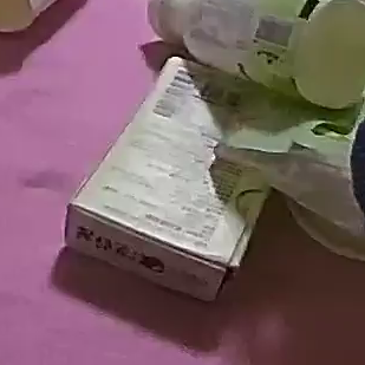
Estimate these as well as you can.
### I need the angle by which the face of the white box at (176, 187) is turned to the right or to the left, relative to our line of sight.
To the right by 11 deg.

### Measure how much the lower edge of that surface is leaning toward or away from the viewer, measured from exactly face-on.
Toward the viewer by 41 deg.

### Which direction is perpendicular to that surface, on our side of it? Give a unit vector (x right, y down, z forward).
[0.15, -0.66, -0.74]

